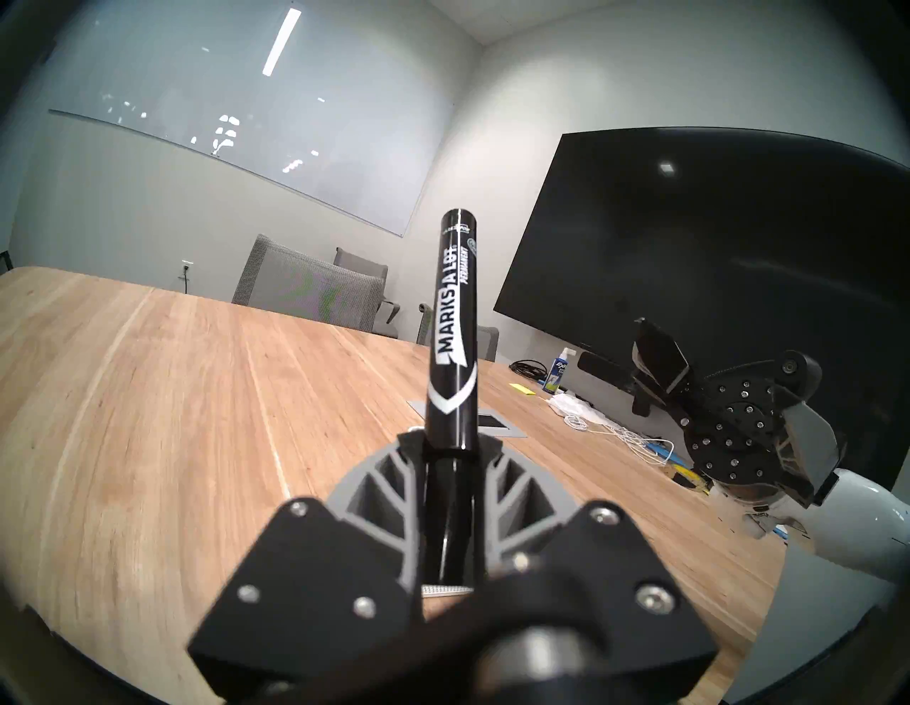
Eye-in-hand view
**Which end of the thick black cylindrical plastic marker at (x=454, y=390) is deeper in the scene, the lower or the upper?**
The upper end

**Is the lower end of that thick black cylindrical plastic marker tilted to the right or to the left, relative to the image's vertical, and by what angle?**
To the left by 3 degrees

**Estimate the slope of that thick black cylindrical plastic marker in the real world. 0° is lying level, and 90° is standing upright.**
45 degrees

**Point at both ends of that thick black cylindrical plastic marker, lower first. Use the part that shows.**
(x=445, y=584) and (x=462, y=209)

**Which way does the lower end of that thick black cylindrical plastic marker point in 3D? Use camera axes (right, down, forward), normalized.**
[-0.04, 0.85, -0.52]

